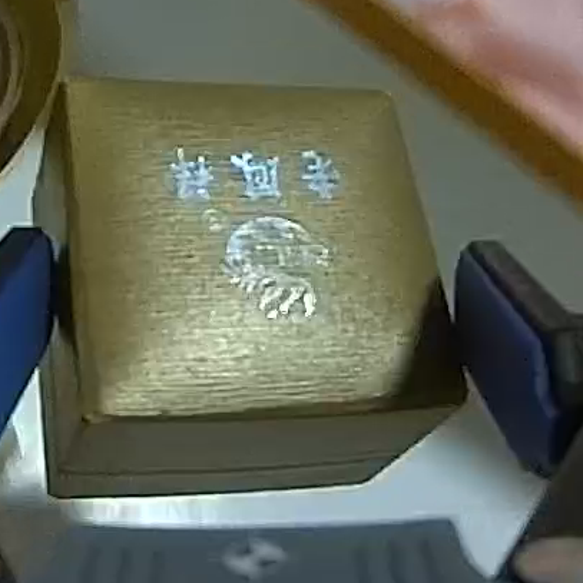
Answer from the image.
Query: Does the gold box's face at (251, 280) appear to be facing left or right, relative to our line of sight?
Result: right
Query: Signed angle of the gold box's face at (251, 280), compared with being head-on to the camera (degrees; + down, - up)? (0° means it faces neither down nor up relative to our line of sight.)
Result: -25
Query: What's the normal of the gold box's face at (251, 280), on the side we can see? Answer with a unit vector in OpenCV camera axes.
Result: x=0.27, y=-0.39, z=-0.88
